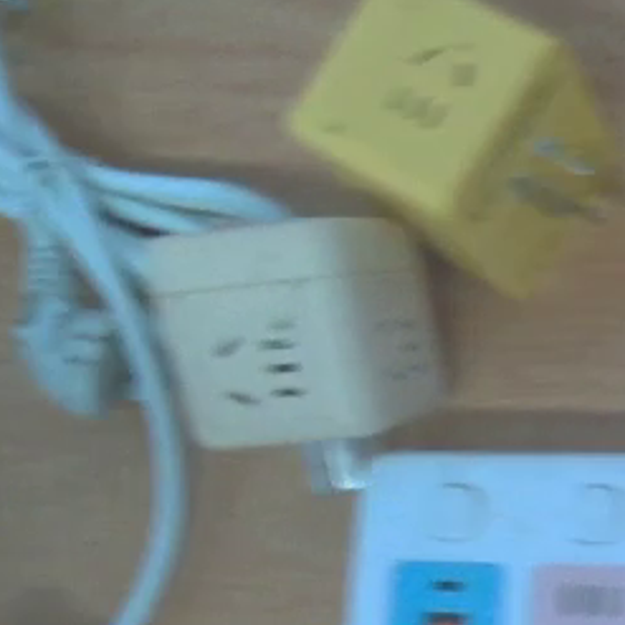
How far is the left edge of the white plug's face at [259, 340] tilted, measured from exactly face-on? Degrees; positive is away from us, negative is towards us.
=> 30
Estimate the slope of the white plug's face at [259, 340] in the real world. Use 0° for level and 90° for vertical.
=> 27 deg.
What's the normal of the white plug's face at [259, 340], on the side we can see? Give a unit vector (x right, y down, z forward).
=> [-0.46, 0.08, -0.88]
